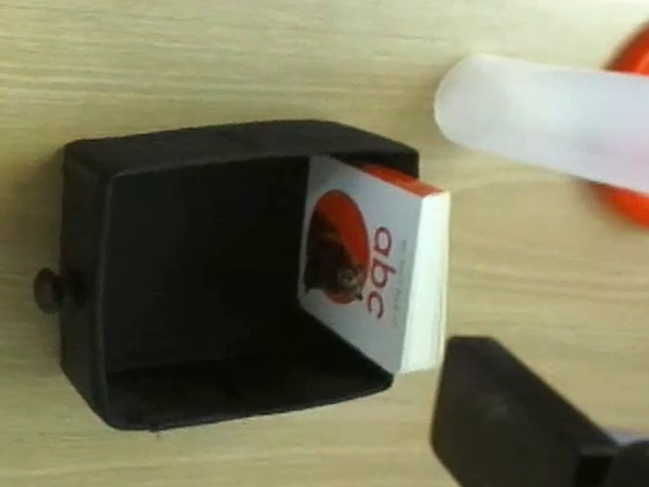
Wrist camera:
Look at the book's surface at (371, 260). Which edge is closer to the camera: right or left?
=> the right edge
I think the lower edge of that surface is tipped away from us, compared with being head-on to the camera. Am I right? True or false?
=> true
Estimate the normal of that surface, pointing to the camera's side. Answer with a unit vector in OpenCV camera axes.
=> x=-0.88, y=0.09, z=-0.47
